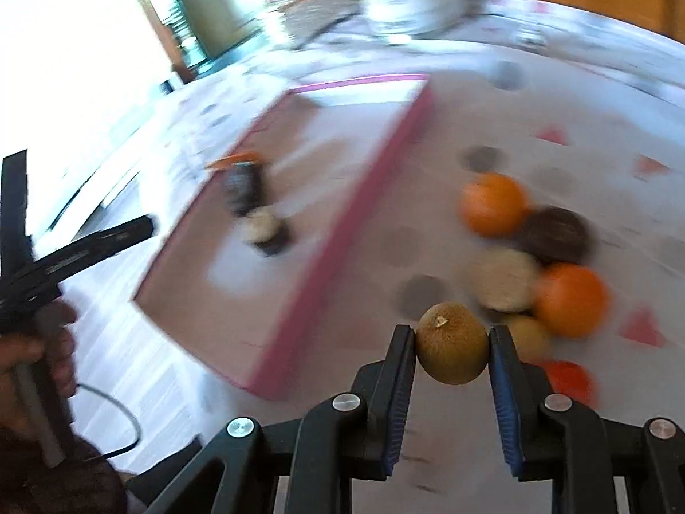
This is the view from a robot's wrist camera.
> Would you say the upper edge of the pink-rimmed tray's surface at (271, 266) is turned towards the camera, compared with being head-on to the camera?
No.
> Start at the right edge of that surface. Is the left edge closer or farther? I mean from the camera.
Farther.
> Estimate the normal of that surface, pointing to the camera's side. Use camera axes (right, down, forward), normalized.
[-0.41, -0.54, -0.73]
